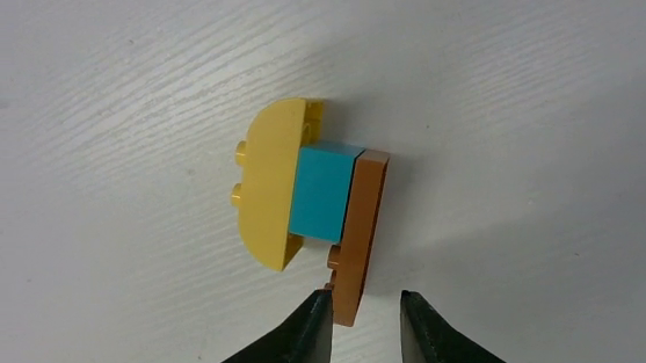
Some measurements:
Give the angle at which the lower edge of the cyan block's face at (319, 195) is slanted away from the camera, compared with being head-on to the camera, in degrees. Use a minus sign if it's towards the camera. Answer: 11
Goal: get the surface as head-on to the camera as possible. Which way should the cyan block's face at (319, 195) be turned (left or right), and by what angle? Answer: Turn it 12 deg right
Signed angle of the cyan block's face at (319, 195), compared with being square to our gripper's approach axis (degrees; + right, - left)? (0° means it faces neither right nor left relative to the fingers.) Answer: -7
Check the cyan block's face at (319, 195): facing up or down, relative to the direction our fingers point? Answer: Up
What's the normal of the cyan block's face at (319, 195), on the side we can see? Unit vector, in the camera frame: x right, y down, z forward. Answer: (-0.20, 0.15, -0.97)
